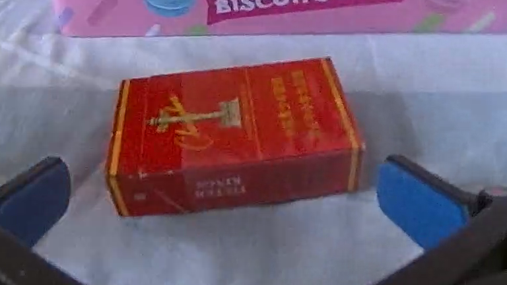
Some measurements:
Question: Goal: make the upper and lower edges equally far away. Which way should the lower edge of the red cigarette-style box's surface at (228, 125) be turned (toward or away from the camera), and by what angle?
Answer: turn it away from the camera by 47°

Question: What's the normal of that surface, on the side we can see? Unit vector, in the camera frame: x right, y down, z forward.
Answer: [-0.04, -0.70, -0.71]

